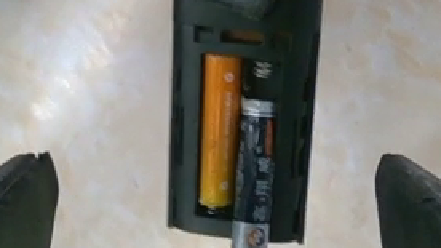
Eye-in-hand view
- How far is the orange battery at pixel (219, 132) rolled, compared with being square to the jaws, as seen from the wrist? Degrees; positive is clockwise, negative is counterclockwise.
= 4
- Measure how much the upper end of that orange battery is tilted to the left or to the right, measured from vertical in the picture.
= 3° right
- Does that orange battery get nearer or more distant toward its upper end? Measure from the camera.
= nearer
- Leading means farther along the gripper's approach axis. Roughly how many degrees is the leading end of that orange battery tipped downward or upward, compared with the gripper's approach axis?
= 52° up
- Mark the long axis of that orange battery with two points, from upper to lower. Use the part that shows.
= (224, 56) and (215, 209)
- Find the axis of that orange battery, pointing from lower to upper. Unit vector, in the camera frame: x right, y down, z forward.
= (0.05, -0.96, -0.27)
